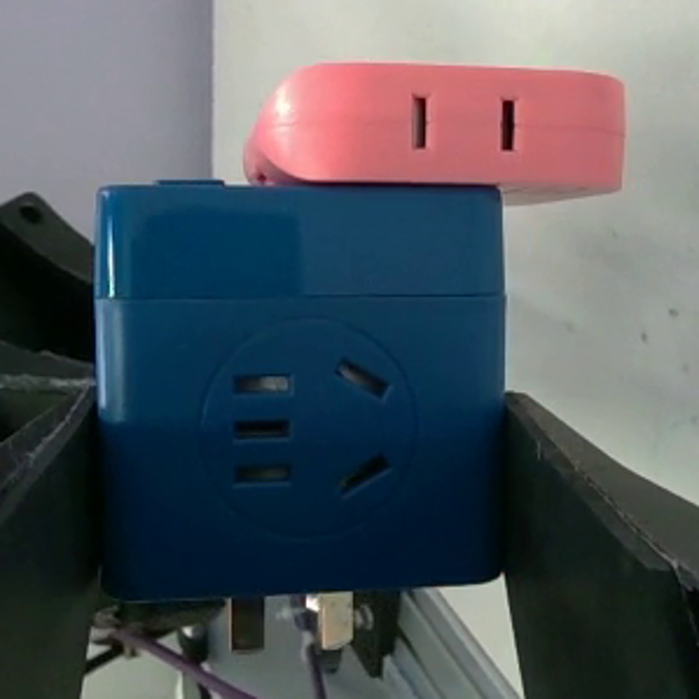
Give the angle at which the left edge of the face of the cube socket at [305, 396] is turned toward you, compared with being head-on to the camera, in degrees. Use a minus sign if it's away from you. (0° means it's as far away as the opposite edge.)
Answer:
6
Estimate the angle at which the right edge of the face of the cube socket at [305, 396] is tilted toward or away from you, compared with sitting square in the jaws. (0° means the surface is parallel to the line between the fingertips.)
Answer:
away by 6°
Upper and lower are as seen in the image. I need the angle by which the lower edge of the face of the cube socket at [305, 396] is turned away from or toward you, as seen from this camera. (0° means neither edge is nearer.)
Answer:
away by 10°
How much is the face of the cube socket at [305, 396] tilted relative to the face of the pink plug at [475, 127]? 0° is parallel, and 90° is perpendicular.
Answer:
4°
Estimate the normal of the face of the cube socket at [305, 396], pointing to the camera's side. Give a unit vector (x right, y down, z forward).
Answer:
x=0.15, y=0.13, z=-0.98
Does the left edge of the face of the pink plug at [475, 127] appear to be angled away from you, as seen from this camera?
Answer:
no
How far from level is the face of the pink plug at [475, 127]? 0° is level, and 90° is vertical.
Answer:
79°
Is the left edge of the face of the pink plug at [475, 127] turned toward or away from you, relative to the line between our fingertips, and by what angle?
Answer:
toward by 10°
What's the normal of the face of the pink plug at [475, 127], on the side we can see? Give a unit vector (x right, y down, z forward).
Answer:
x=0.21, y=0.13, z=-0.97
